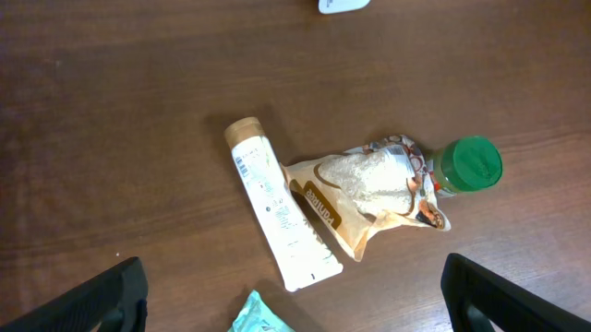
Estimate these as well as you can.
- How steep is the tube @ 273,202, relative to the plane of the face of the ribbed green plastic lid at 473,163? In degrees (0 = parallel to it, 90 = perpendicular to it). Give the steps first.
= Ends: lower 312,287; upper 237,121
Axis, upper to lower (right, down, forward): [0.42, 0.90, -0.14]
Other normal: [0.15, -0.19, -0.97]
Result: 2 degrees
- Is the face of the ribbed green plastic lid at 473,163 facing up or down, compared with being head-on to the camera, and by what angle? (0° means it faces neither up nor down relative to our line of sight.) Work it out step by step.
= Normal (right, down, forward): [0.15, -0.19, -0.97]
Result: 15 degrees up
